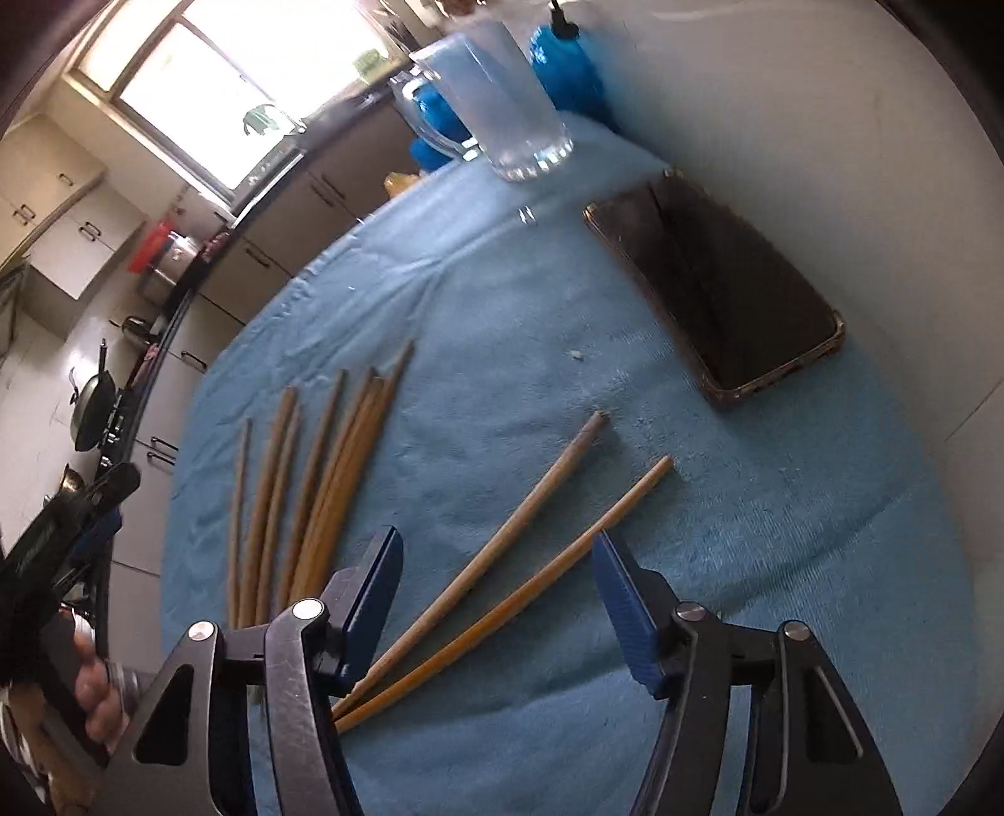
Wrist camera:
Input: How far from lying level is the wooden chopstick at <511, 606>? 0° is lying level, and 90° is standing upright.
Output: 0 degrees
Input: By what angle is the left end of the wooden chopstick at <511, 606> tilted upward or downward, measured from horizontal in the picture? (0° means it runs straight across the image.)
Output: downward by 39 degrees
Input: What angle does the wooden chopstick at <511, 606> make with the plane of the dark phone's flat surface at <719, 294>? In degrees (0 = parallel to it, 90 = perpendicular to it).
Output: 3 degrees
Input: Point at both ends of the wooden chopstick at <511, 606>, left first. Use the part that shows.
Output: <336, 729> and <669, 457>
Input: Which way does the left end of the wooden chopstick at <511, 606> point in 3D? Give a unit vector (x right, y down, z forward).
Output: [-0.71, 0.70, 0.00]
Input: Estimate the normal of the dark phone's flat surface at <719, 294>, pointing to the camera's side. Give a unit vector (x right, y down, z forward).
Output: [-0.50, -0.41, -0.76]
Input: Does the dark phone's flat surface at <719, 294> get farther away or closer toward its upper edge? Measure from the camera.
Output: farther away
